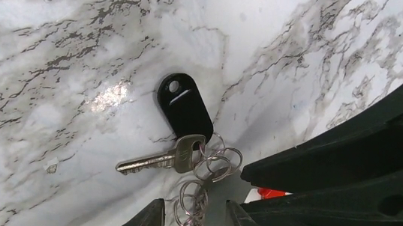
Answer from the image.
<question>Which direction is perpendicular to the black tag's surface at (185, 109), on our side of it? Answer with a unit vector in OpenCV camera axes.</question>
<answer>(0.56, 0.28, -0.78)</answer>
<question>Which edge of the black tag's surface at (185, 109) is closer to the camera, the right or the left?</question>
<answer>left</answer>
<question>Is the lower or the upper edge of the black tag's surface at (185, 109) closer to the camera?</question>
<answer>upper</answer>
